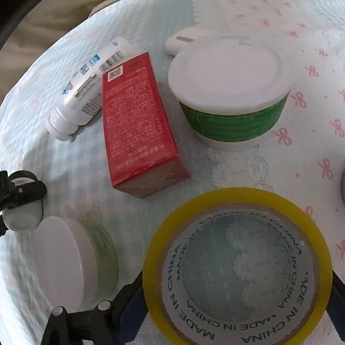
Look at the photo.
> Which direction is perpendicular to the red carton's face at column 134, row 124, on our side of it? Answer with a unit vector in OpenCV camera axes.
[-0.30, -0.30, -0.91]
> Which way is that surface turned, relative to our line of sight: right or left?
left
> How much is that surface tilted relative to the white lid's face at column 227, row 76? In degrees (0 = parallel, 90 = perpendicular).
7°
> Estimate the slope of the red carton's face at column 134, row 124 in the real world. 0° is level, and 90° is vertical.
3°
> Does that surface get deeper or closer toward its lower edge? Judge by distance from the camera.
closer
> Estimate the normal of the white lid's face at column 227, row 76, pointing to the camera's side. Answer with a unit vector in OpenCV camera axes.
[-0.33, -0.19, -0.93]
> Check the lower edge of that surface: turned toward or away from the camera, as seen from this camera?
toward the camera
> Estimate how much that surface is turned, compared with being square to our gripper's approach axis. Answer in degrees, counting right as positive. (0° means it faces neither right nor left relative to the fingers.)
0
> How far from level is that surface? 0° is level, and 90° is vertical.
5°
